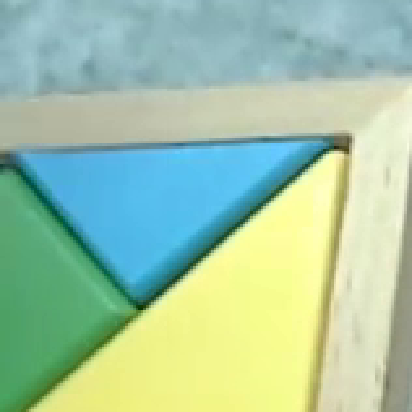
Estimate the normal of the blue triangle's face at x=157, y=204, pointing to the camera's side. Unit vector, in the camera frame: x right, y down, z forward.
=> [-0.51, -0.50, -0.70]
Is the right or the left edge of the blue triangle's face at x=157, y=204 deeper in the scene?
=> left
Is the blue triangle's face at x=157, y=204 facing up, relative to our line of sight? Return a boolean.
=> true
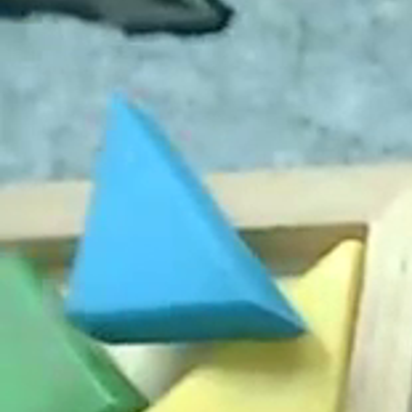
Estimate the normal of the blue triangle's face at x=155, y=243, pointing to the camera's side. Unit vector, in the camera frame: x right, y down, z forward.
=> [-0.59, -0.38, -0.72]
